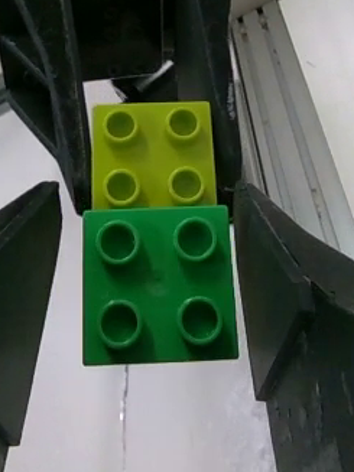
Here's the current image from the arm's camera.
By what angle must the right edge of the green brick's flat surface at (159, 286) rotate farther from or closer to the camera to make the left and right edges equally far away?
turn it closer to the camera by 1 deg
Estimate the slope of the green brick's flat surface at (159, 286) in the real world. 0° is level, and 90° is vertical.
41 deg
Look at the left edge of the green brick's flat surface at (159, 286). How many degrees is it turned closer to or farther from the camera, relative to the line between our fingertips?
closer by 2 deg
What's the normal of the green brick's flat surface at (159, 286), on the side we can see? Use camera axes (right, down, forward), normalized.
[0.04, -0.18, -0.98]
